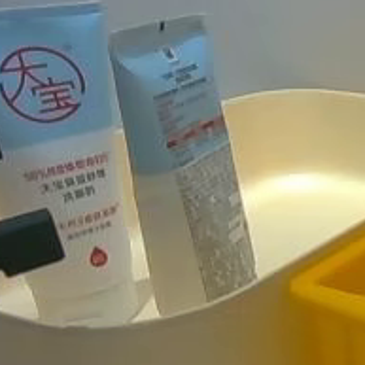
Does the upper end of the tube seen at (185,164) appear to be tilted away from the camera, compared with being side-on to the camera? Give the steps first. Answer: Ends: upper (158,16); lower (211,306)
Axis, lower to upper (right, down, forward): (-0.15, -0.97, -0.18)
Result: no
